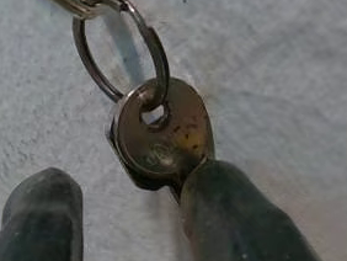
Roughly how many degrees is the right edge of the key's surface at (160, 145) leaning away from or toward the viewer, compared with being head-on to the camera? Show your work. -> Normal (right, down, forward): [0.15, 0.12, -0.98]
Result: away by 7 degrees
